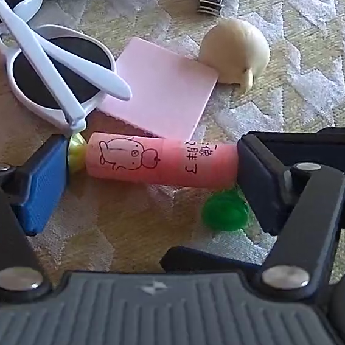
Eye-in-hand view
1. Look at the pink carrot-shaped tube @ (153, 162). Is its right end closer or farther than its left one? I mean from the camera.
closer
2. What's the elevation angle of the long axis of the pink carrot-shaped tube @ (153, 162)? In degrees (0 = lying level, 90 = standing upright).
13 deg
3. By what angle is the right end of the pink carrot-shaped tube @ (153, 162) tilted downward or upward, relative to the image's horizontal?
downward by 6 deg
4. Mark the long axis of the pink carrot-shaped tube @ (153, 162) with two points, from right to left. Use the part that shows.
(238, 168) and (68, 152)
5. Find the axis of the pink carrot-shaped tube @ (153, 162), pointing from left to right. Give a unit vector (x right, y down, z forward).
(0.99, 0.09, -0.11)
